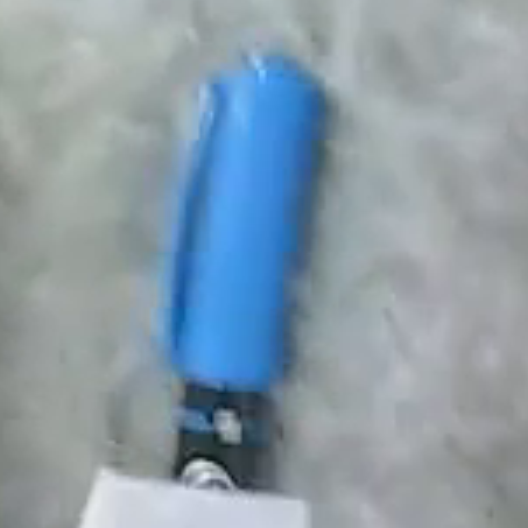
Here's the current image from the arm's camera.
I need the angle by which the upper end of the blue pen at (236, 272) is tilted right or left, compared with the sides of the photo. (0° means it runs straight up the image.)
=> Right by 7 deg.
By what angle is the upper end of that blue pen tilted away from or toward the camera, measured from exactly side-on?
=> Away from the camera by 2 deg.
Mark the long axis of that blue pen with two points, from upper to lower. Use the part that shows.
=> (264, 52) and (209, 486)
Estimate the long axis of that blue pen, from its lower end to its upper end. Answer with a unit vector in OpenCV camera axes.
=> [0.13, -0.99, 0.05]
